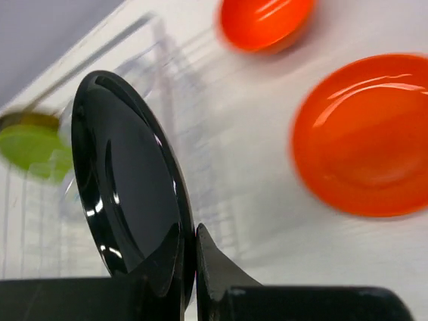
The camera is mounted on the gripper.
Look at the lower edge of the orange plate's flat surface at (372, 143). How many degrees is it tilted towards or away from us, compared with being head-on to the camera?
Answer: Towards by 17 degrees.
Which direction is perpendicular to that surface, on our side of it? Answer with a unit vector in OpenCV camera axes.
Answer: x=-0.50, y=-0.24, z=-0.83
